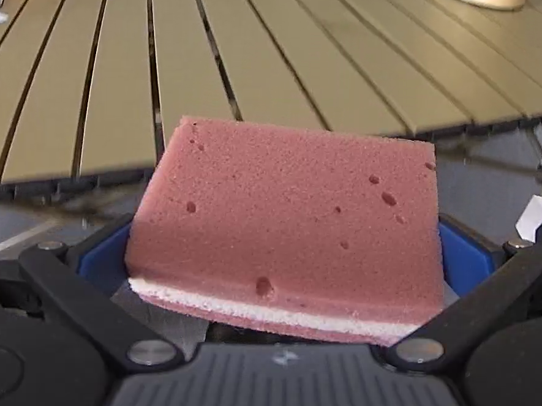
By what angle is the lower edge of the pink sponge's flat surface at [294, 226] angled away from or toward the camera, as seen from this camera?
Toward by 32°.
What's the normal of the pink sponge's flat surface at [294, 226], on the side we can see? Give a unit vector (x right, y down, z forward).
(-0.02, -0.57, -0.82)
